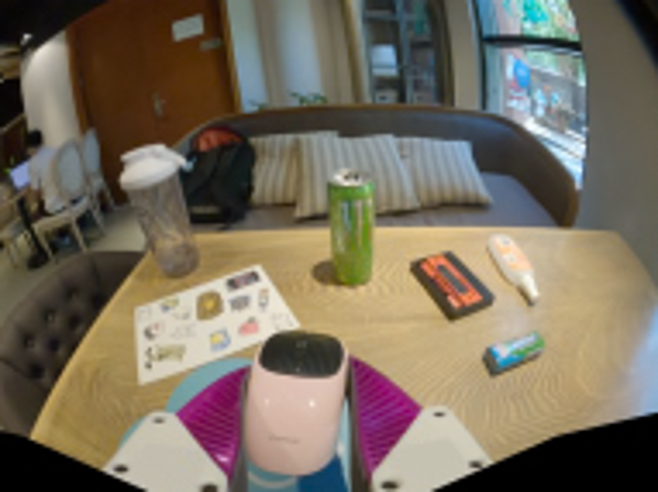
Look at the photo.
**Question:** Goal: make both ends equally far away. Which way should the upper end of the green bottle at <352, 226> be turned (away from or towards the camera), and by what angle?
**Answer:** Turn it 30 degrees away from the camera.

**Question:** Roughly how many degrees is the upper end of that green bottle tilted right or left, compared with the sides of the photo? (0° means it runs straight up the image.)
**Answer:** 1 degree left.

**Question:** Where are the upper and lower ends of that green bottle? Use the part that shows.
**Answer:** <350, 169> and <352, 284>

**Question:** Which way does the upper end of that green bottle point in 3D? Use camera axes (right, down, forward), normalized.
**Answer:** [-0.05, -0.85, -0.53]

